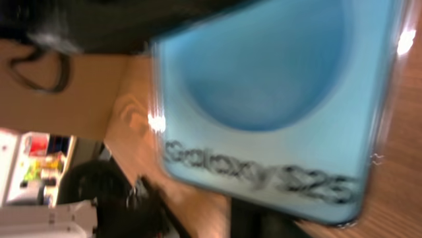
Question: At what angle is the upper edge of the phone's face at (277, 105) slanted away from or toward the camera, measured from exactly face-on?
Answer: toward by 9°

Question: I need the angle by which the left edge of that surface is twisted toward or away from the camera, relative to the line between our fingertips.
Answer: away by 26°

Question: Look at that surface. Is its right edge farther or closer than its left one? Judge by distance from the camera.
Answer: closer

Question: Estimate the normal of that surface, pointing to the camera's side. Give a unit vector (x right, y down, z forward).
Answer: (-0.43, 0.21, -0.88)

